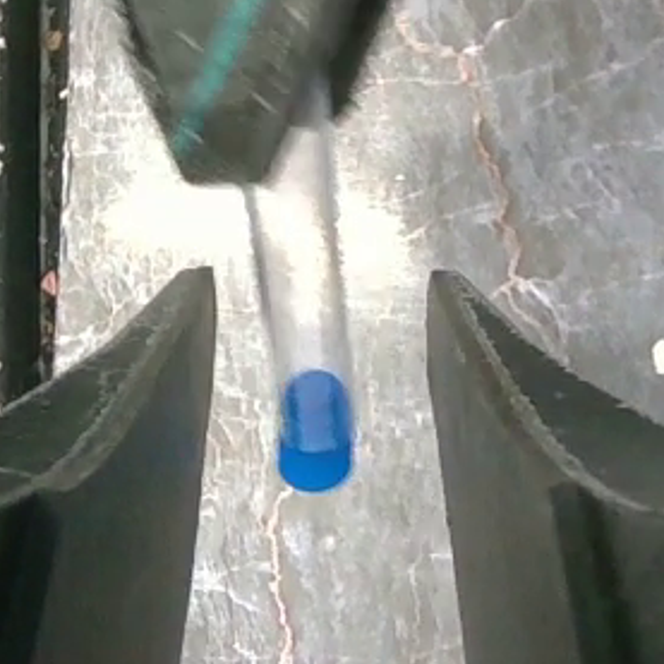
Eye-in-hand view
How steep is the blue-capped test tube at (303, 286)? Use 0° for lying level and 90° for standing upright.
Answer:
24°
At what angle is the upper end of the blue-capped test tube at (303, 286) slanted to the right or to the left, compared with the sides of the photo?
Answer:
left by 4°
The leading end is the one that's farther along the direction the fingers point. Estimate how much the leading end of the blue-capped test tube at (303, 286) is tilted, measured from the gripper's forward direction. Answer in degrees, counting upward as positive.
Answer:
70
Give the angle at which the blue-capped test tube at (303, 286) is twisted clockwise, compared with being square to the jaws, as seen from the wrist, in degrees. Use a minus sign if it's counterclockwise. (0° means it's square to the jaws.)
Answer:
-2
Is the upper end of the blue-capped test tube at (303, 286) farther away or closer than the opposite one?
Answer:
closer
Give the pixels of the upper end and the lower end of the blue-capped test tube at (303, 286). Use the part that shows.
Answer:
(288, 89) and (319, 492)
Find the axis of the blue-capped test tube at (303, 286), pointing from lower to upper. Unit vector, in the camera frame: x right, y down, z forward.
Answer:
x=-0.04, y=-0.77, z=-0.64
